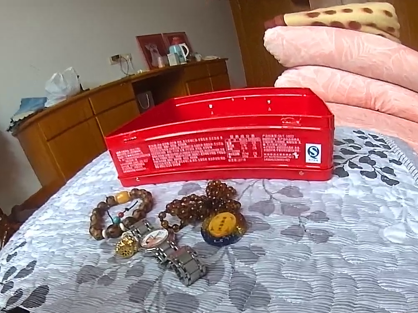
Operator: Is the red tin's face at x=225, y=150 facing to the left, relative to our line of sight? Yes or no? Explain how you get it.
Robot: Normal (right, down, forward): [-0.24, 0.38, -0.89]
Result: yes
